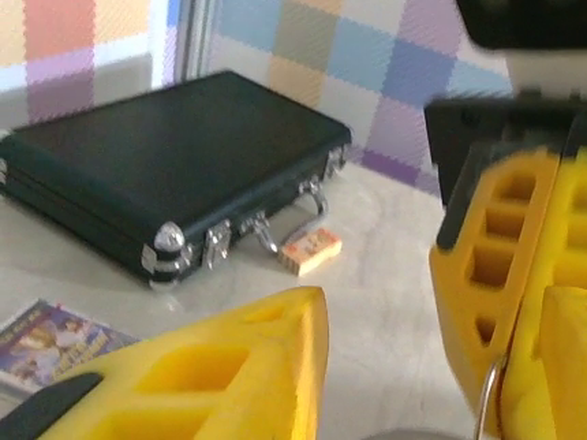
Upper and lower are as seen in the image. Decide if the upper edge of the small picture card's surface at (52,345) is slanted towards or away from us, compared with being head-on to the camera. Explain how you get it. Normal (right, down, forward): [0.17, -0.78, -0.61]
Result: away from us
